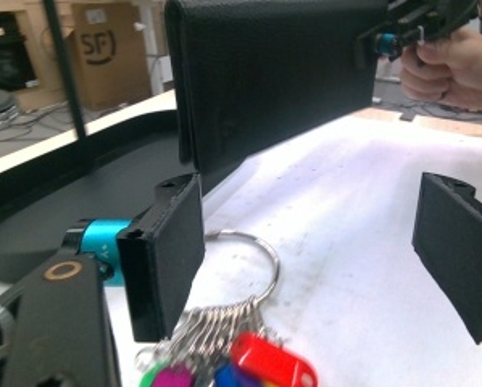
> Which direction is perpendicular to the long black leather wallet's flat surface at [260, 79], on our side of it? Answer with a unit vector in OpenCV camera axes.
[0.61, 0.35, -0.71]
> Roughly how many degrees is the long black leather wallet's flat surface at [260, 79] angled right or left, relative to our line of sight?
right by 41°
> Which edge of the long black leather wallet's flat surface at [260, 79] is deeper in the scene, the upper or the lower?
the lower edge
